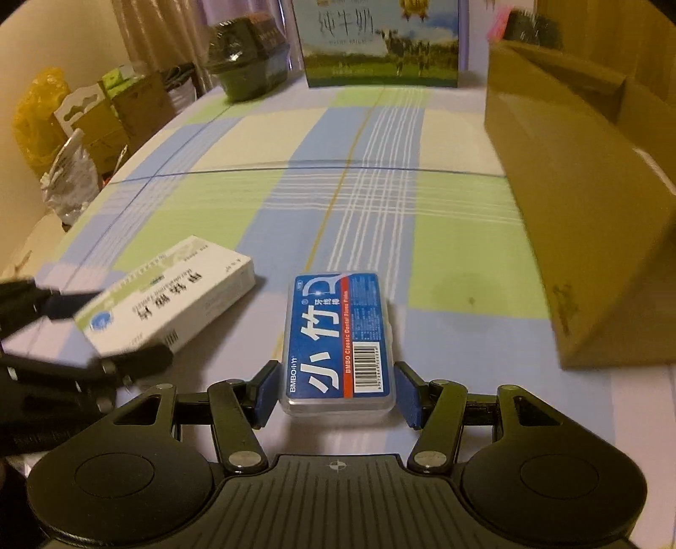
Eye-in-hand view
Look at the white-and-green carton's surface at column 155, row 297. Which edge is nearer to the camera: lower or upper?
the lower edge
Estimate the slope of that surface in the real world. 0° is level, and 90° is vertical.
17°
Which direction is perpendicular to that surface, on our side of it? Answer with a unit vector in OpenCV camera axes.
(0.08, -0.79, -0.60)
